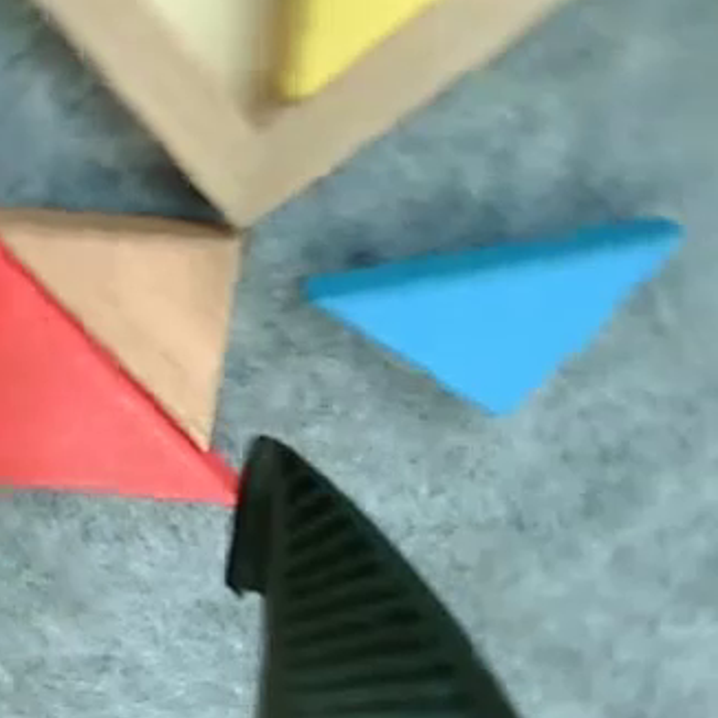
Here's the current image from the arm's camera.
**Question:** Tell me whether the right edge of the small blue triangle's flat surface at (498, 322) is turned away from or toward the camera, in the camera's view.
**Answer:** away

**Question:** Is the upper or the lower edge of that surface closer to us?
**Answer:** upper

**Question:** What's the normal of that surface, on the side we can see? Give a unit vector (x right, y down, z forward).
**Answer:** (0.25, 0.49, -0.83)

